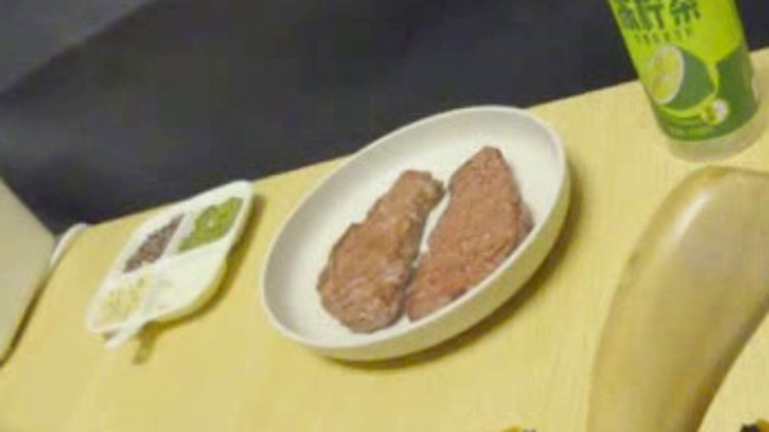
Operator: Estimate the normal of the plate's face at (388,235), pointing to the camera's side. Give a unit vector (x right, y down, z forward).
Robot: x=-0.54, y=-0.67, z=-0.50
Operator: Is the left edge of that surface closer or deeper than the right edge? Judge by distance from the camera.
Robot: deeper
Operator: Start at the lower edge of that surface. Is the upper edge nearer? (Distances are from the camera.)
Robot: no
